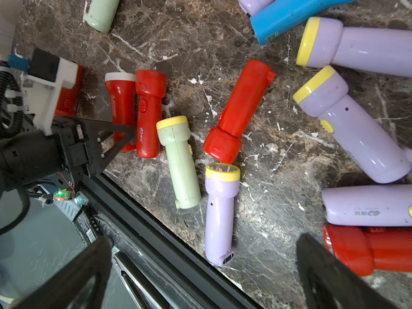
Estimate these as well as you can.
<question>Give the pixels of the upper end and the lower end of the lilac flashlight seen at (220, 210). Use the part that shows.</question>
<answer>(222, 163) and (217, 266)</answer>
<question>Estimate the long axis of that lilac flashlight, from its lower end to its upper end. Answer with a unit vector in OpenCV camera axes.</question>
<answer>(0.03, -0.96, -0.27)</answer>
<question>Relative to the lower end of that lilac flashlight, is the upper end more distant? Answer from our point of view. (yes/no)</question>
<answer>No.</answer>
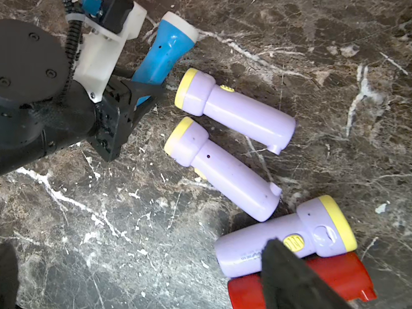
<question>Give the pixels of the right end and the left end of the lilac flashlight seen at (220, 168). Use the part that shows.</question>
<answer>(274, 210) and (173, 131)</answer>
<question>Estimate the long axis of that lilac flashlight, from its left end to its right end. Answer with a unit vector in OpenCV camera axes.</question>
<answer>(0.81, 0.59, 0.03)</answer>
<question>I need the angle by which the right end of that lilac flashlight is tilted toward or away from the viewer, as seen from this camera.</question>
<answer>6 deg away from the viewer.</answer>
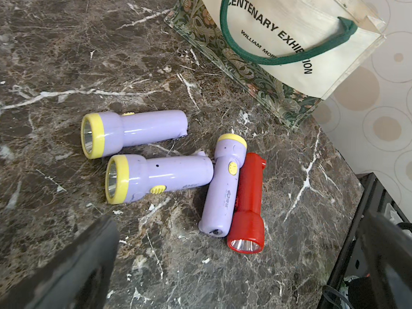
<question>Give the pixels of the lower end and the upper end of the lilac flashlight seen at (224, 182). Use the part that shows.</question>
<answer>(213, 236) and (234, 134)</answer>
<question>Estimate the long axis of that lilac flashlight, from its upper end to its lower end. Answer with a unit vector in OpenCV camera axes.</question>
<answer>(-0.24, 0.84, -0.48)</answer>
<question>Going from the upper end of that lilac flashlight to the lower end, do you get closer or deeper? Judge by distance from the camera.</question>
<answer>Closer.</answer>
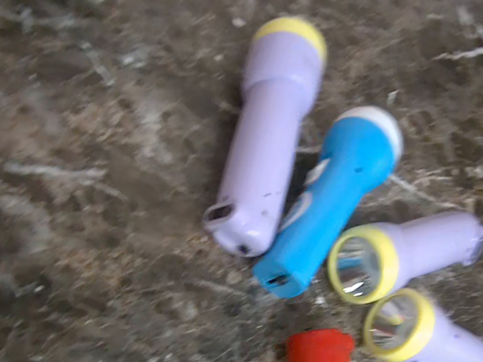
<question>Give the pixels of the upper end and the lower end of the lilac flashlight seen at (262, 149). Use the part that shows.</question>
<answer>(298, 17) and (233, 253)</answer>
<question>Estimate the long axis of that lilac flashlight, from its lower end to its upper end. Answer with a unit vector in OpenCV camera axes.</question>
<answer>(0.25, -0.83, 0.49)</answer>
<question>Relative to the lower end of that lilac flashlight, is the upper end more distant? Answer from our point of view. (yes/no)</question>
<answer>Yes.</answer>
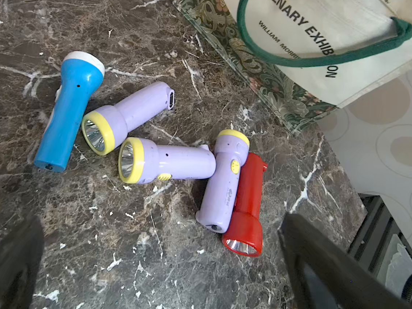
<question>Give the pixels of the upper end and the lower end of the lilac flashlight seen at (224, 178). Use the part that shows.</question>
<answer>(236, 130) and (211, 230)</answer>
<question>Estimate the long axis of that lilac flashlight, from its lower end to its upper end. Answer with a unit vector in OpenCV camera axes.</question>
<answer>(0.30, -0.84, 0.45)</answer>
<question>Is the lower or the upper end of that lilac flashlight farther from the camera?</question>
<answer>The upper end.</answer>
